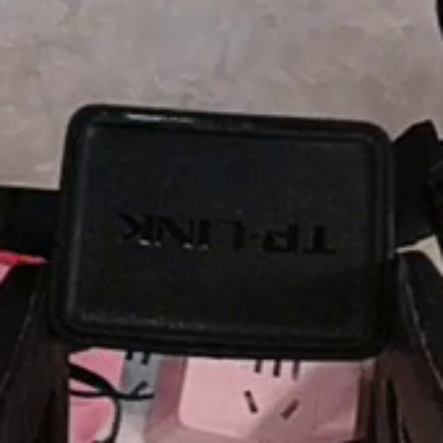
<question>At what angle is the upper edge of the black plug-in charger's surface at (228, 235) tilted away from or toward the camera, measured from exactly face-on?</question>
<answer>2° away</answer>
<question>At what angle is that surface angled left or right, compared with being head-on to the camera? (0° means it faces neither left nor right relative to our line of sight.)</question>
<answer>2° right</answer>
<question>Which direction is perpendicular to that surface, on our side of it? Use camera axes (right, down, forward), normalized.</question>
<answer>x=0.02, y=-0.04, z=-1.00</answer>
